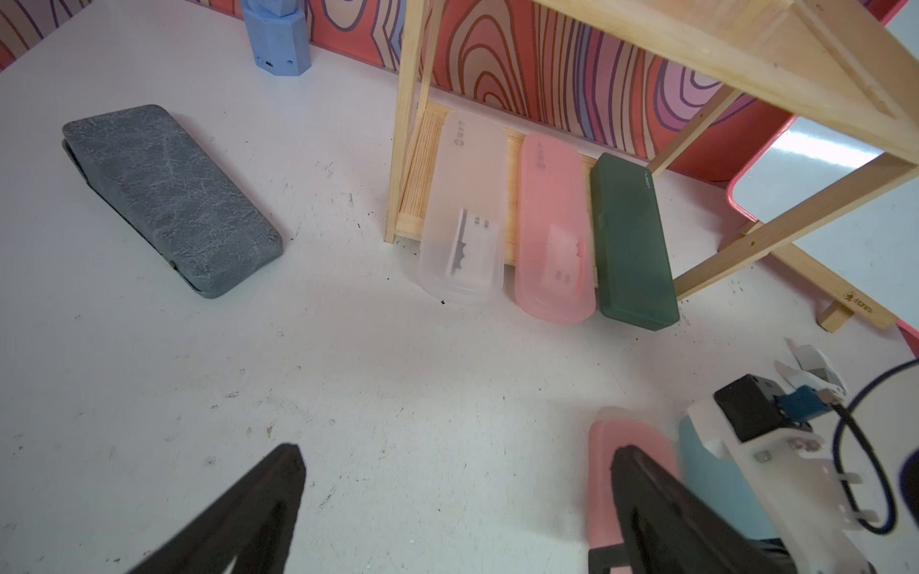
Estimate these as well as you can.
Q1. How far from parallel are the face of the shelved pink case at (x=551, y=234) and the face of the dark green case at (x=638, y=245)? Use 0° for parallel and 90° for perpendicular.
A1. 1 degree

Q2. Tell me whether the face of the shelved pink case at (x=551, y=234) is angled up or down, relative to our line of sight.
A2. Up

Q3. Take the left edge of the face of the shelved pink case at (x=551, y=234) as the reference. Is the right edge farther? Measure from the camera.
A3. Yes

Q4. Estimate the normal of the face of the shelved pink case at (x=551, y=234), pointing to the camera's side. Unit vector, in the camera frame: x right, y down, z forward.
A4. [0.21, -0.42, -0.88]

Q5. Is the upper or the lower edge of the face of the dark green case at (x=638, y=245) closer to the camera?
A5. Lower

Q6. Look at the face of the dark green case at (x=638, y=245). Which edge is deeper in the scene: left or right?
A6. Right

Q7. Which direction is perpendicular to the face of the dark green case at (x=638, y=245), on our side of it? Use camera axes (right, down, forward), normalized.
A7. [0.21, -0.44, -0.87]

